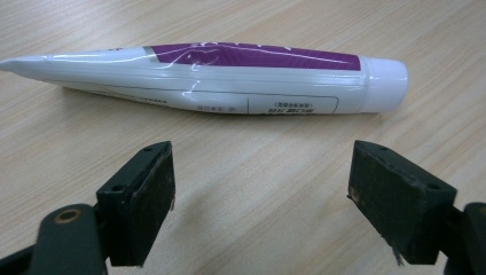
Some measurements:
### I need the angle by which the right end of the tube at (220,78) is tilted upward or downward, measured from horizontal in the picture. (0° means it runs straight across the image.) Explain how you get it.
Ends: right (407,88); left (0,67)
Result: 3° down

